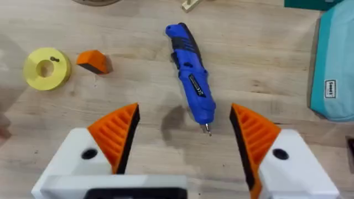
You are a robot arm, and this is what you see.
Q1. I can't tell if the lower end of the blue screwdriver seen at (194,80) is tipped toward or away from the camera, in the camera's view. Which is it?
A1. Toward.

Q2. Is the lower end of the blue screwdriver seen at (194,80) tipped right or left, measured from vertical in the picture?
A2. Right.

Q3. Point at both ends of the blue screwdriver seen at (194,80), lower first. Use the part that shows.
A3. (210,135) and (178,22)

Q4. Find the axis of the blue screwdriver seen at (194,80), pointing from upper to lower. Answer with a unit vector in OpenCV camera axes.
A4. x=0.26, y=0.96, z=-0.13

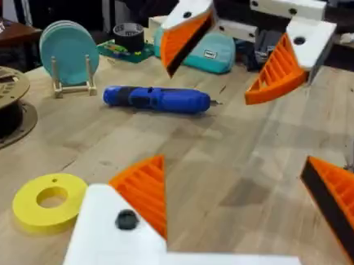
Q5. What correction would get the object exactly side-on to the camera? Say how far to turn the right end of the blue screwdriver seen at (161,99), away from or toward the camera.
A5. Turn it 6° away from the camera.

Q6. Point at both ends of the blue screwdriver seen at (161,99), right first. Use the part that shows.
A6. (218,104) and (103,95)

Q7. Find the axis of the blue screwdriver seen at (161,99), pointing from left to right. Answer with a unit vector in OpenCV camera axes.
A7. x=1.00, y=0.09, z=-0.04

